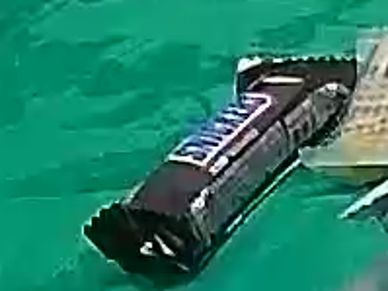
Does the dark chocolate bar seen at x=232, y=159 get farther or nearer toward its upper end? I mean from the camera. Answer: Farther.
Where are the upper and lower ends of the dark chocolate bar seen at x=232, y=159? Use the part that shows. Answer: x=345, y=51 and x=124, y=274
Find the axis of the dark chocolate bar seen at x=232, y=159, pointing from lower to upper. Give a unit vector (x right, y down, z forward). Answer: (0.42, -0.41, 0.81)
